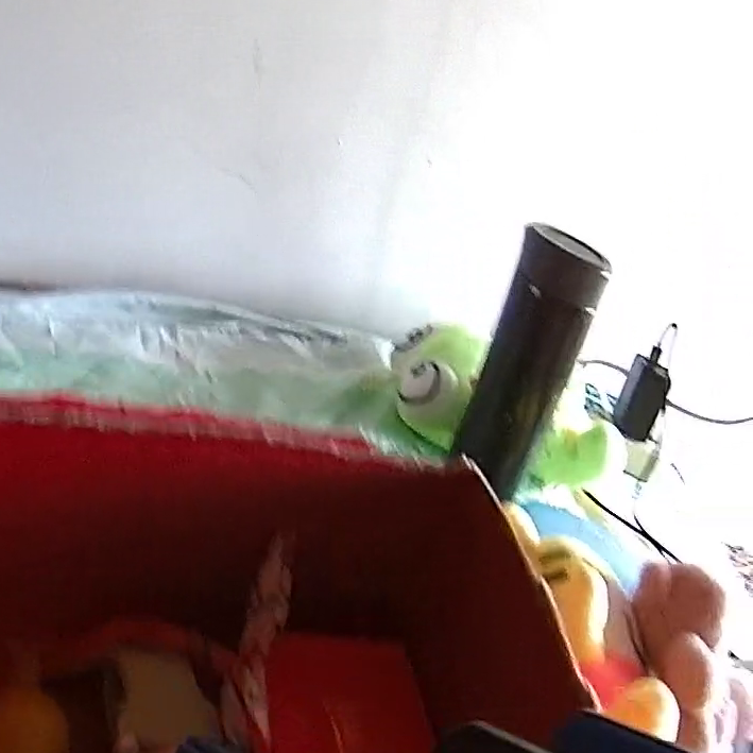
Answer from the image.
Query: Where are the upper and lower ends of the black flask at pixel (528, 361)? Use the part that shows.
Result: (568, 234) and (478, 486)
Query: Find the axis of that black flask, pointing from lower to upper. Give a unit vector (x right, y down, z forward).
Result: (0.28, -0.85, -0.45)
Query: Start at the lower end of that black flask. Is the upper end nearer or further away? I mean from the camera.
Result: Nearer.
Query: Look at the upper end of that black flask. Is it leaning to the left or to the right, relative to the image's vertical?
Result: To the right.
